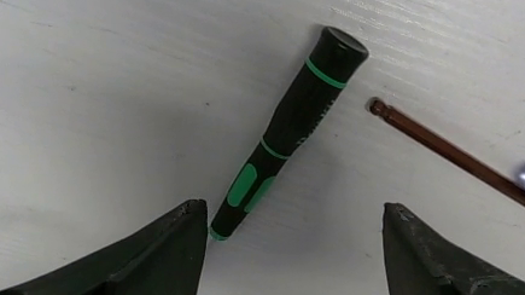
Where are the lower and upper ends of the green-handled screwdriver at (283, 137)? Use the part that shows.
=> (214, 238) and (352, 37)
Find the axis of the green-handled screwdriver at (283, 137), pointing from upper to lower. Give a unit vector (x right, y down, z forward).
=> (-0.48, 0.73, 0.49)
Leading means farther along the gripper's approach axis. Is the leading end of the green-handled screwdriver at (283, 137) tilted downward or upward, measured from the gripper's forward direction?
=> Up.
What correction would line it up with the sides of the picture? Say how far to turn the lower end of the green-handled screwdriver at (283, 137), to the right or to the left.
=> Turn it 34° right.
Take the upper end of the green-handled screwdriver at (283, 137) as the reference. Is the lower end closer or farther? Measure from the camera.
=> Farther.
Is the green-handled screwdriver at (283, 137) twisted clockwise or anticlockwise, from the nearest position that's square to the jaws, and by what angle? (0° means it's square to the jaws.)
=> 34° clockwise.
